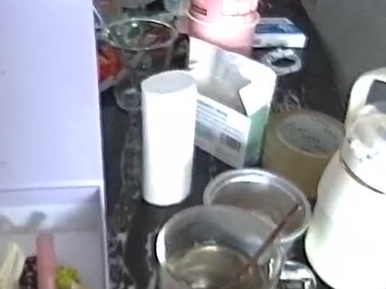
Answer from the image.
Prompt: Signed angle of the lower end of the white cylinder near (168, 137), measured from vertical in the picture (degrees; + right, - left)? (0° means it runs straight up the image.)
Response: -2

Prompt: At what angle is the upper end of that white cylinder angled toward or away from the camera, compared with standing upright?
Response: 3° away

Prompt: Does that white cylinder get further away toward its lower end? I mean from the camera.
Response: yes

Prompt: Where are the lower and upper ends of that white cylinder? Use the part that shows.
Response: (164, 206) and (170, 69)

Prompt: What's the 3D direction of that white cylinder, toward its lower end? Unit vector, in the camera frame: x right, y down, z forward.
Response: [-0.07, 0.84, 0.54]

